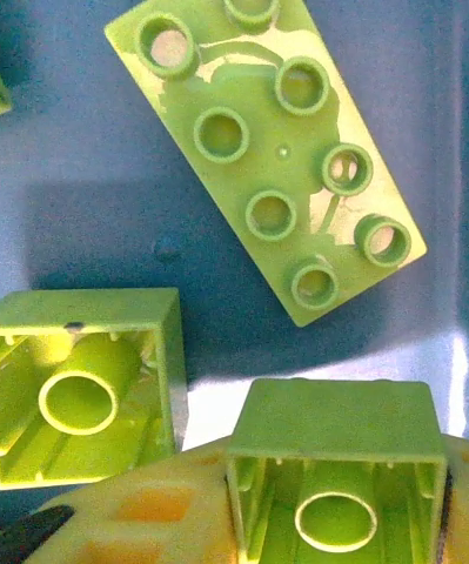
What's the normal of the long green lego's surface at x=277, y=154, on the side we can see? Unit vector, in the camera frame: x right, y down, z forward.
x=-0.06, y=0.31, z=-0.95
